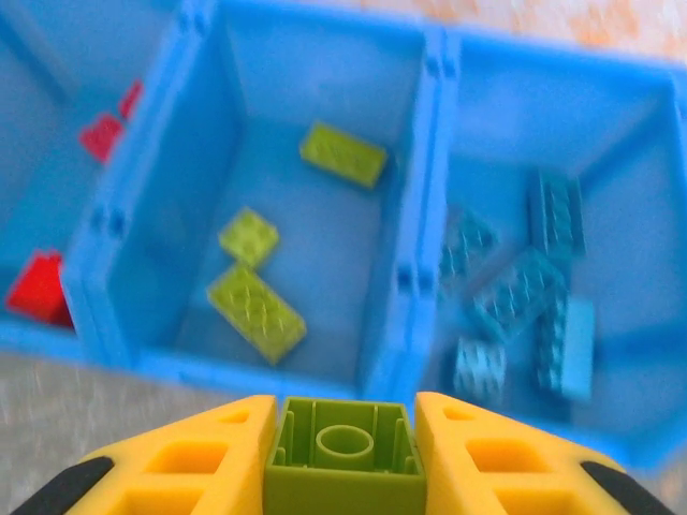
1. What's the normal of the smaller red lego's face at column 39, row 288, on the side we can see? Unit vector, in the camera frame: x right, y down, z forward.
(0.06, -0.36, -0.93)
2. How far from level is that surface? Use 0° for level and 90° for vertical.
2°.
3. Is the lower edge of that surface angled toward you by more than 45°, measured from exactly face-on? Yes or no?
No.
